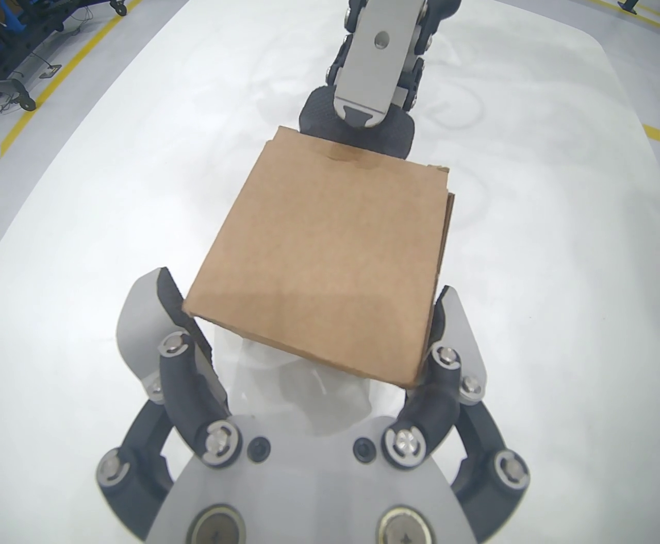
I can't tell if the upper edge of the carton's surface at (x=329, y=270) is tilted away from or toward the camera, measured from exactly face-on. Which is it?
Away.

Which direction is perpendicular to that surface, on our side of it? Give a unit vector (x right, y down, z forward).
x=0.10, y=-0.35, z=-0.93

